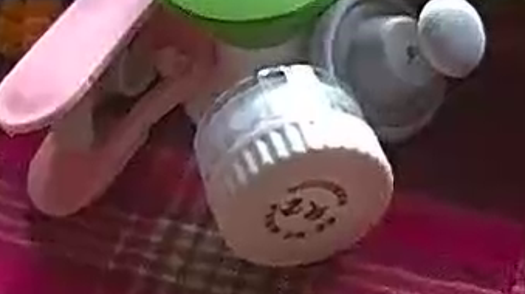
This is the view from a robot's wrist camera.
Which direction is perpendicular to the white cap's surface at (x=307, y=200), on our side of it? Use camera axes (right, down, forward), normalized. x=0.21, y=0.67, z=-0.71
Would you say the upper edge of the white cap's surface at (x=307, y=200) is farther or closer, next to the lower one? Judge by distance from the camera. Closer
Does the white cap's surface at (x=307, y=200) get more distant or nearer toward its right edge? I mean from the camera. More distant
